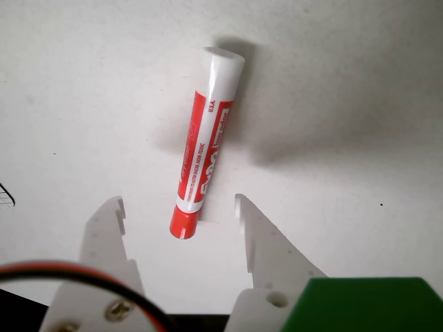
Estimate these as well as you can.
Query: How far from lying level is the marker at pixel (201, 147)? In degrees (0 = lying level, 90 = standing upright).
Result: 1 degree.
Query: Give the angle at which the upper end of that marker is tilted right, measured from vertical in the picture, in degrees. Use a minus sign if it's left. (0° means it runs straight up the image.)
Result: 13
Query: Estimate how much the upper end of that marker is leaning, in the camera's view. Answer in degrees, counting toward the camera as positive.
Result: 37
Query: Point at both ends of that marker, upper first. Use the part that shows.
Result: (223, 50) and (181, 238)
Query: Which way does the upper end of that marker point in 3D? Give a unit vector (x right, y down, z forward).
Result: (0.24, -0.79, -0.56)
